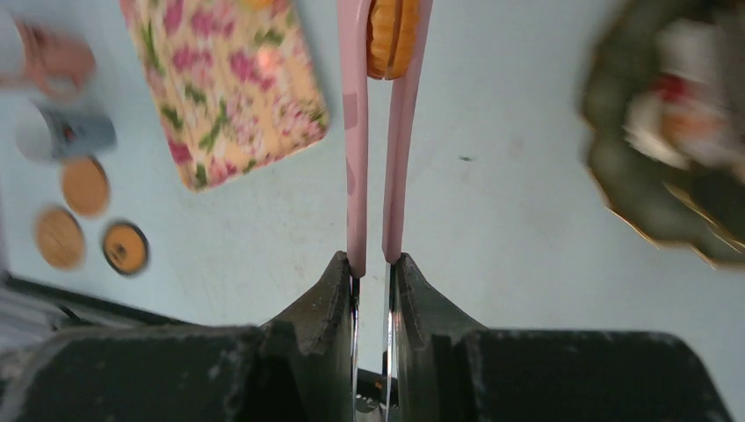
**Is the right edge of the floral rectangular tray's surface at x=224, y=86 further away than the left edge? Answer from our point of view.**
No.

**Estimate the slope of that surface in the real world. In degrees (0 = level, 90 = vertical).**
0 deg.

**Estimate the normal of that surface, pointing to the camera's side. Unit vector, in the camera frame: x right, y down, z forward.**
(-0.33, 0.16, -0.93)

